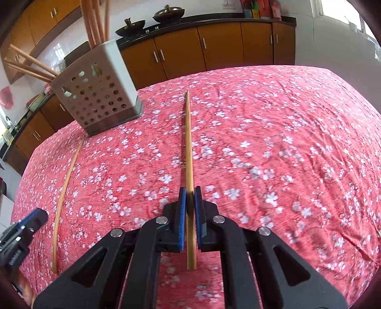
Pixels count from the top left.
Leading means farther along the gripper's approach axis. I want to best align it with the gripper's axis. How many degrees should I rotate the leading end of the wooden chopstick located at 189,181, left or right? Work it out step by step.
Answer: Ends: upper 187,91; lower 192,269
Axis, lower to upper (right, down, forward): (-0.03, -0.77, 0.64)
Fingers: (0.00, -0.26, 0.97)
Result: Turn it 2 degrees right.
